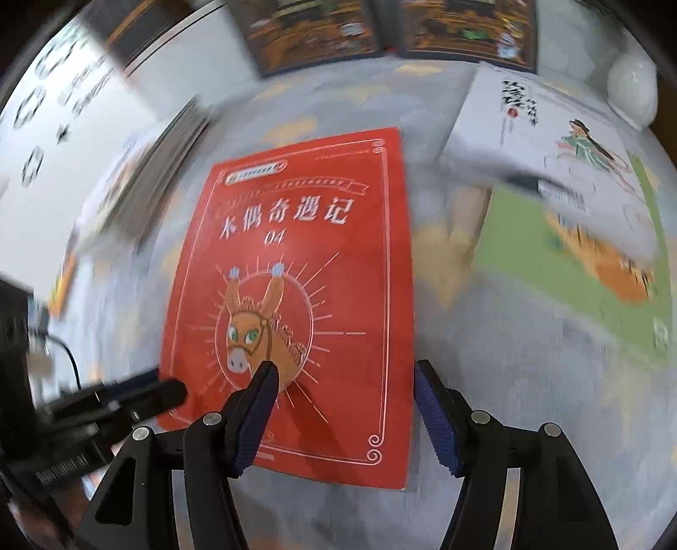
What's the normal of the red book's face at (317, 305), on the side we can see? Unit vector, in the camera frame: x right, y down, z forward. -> (-0.26, -0.37, -0.89)
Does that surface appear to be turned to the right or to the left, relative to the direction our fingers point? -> to the left
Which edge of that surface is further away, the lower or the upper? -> the upper edge
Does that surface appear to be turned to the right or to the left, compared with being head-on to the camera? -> to the left
